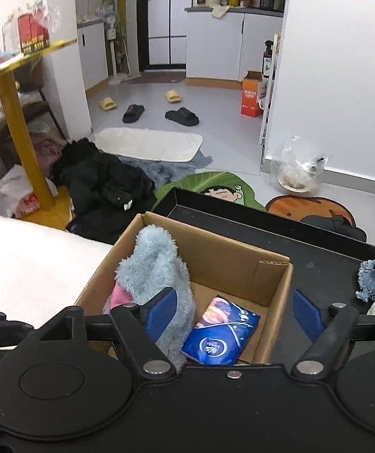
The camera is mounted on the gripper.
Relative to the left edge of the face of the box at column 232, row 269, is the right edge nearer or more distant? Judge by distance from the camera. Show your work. Normal (right, down, forward): x=-0.45, y=0.64, z=-0.62
Result: nearer
